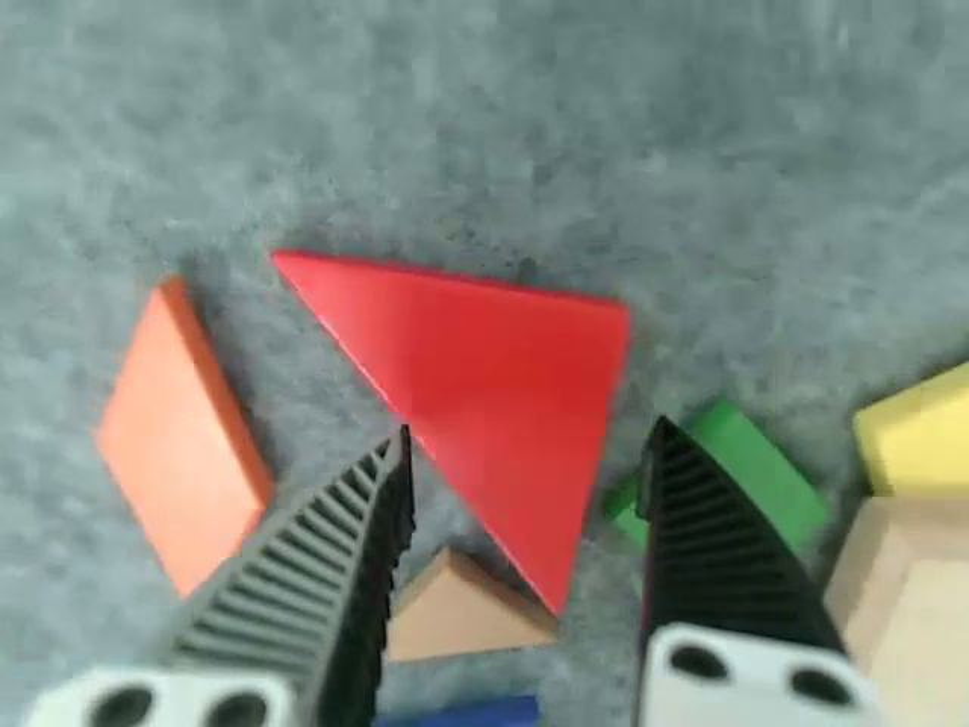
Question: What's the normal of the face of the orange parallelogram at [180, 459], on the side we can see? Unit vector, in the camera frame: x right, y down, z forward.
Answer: [0.07, 0.29, -0.95]

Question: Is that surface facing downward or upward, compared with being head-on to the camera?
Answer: Downward.

